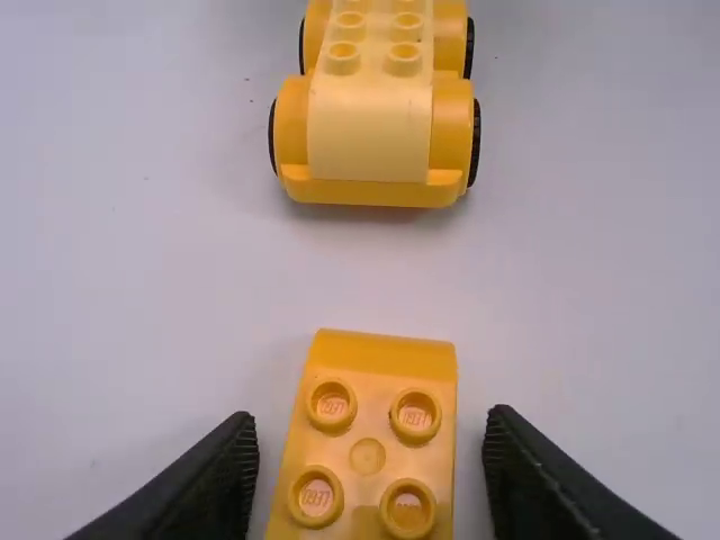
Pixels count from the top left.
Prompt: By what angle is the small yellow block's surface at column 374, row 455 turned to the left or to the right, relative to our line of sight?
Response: left by 2 deg

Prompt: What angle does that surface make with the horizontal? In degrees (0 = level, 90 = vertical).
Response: 3 deg

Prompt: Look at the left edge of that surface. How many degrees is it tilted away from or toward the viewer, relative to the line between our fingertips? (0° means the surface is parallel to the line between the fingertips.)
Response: away by 2 deg

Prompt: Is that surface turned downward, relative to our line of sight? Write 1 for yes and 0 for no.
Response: 0

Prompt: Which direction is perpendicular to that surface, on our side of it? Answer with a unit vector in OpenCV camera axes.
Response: [-0.06, -0.52, -0.85]

